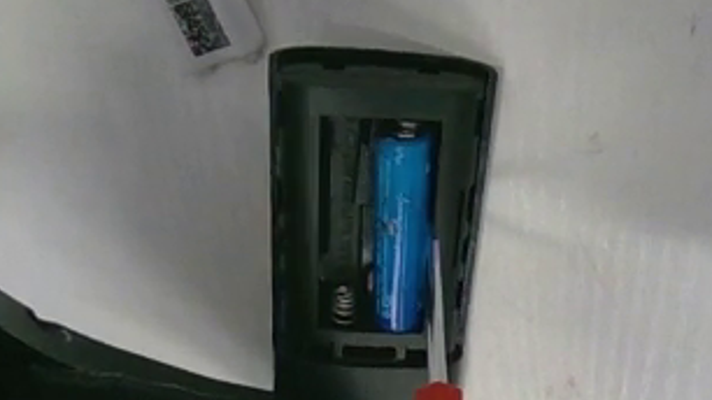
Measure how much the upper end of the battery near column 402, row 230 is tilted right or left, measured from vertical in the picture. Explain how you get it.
Ends: upper column 404, row 126; lower column 399, row 331
Result: right by 1°
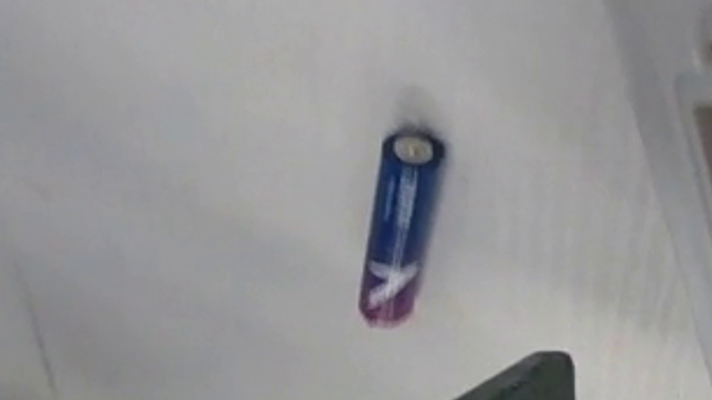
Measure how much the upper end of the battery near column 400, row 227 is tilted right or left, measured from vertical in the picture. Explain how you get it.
Ends: upper column 417, row 128; lower column 382, row 327
Result: right by 10°
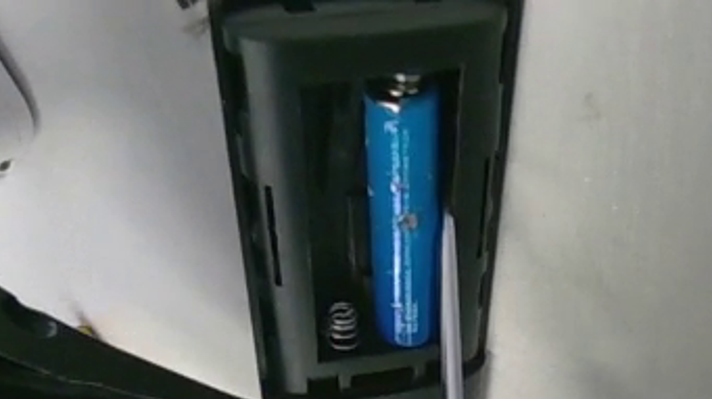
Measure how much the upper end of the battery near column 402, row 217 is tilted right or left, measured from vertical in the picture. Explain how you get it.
Ends: upper column 399, row 76; lower column 406, row 347
Result: left by 1°
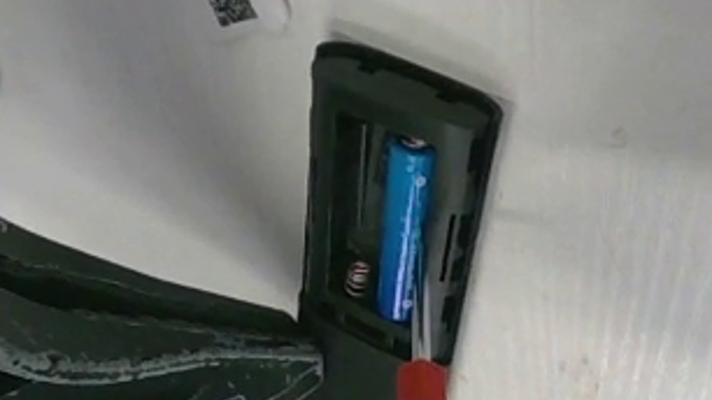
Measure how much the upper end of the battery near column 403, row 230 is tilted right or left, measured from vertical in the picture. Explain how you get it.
Ends: upper column 411, row 137; lower column 394, row 322
Result: right by 5°
